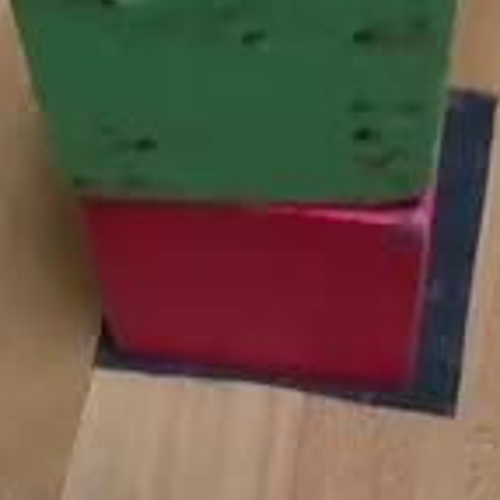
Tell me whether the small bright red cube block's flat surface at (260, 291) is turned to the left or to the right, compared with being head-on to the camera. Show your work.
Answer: Normal (right, down, forward): x=-0.14, y=0.82, z=-0.56
Result: to the left
